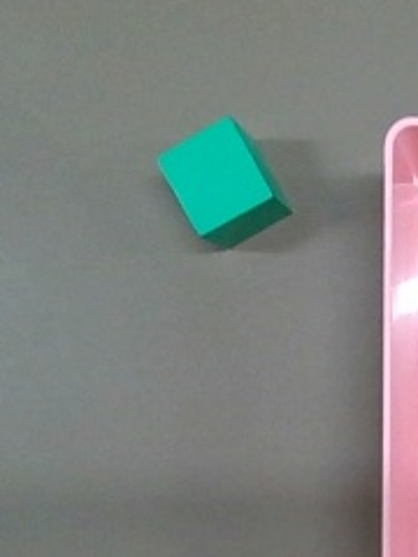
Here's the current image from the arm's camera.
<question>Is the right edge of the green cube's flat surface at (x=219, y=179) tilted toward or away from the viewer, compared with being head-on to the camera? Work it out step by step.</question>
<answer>Normal (right, down, forward): x=-0.31, y=-0.06, z=-0.95
Result: toward the viewer</answer>
